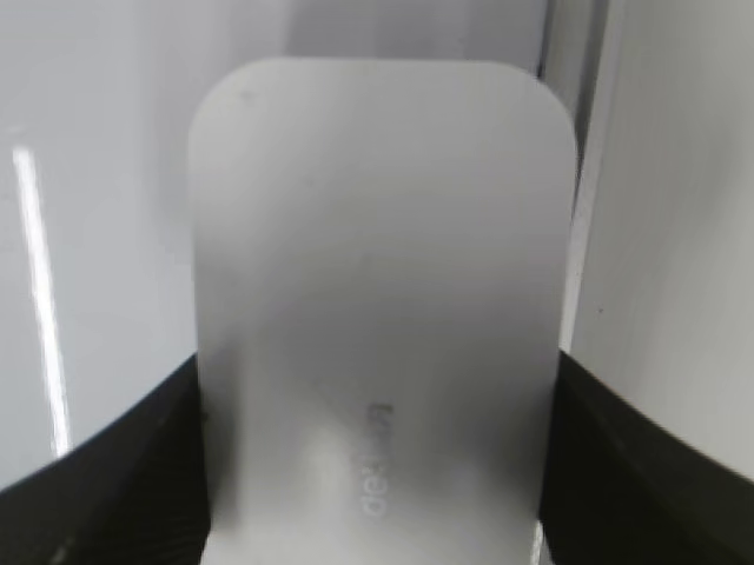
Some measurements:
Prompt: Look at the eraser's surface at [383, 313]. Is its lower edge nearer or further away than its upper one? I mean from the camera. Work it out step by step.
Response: Normal (right, down, forward): (-0.01, 0.24, -0.97)
Result: Further away.

